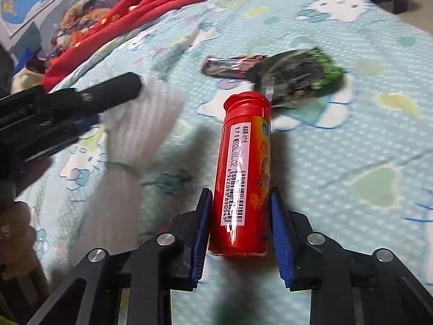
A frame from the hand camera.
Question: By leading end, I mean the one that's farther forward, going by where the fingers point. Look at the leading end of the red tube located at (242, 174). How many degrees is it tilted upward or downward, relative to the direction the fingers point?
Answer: 43° up

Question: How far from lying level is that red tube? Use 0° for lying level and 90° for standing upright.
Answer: 4°

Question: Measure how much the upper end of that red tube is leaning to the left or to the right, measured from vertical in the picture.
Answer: 4° right

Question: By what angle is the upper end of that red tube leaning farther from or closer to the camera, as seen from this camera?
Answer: 27° farther

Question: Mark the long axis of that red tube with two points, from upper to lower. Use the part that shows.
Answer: (248, 91) and (236, 257)

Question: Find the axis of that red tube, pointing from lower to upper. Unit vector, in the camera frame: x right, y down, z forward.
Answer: (0.12, -0.90, 0.43)

